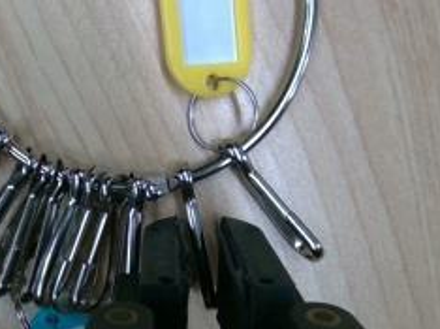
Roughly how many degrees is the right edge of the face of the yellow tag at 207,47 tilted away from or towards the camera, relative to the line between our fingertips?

5° away

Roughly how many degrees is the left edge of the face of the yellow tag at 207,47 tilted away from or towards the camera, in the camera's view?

11° towards

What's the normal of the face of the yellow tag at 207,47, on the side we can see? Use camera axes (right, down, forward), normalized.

x=0.22, y=0.04, z=-0.97

